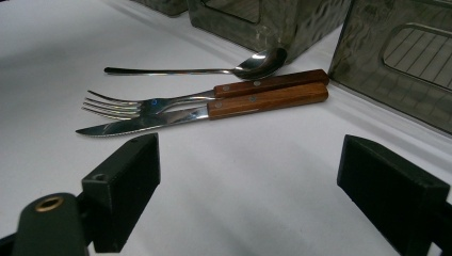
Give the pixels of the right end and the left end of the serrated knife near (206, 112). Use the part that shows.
(327, 90) and (77, 136)
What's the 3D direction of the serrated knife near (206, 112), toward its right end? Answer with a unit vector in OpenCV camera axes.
(0.98, -0.18, 0.00)
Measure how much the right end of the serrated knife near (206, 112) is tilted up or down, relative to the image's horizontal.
up by 10 deg
